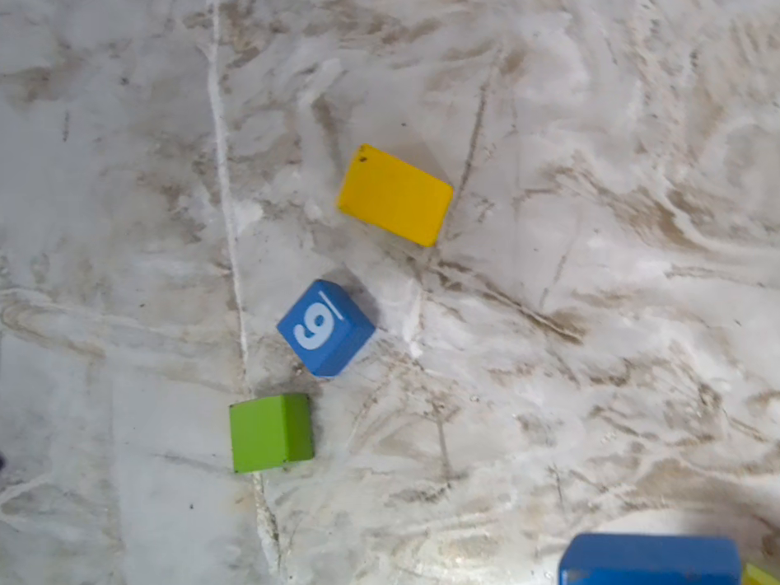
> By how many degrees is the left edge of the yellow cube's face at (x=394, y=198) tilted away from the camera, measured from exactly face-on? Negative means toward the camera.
-8
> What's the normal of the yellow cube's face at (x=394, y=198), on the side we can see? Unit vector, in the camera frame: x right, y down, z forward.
(0.12, 0.11, -0.99)
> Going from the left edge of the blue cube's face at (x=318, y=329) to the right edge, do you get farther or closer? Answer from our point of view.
closer
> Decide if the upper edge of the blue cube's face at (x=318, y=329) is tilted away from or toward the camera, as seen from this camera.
away from the camera
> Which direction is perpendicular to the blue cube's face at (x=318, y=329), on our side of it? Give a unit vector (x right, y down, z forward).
(-0.57, -0.16, -0.81)
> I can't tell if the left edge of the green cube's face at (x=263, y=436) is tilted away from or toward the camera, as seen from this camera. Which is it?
away from the camera
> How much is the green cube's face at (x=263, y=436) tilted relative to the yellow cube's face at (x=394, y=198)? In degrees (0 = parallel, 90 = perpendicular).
46 degrees
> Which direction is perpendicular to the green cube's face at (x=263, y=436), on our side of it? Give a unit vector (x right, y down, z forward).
(-0.58, -0.17, -0.80)
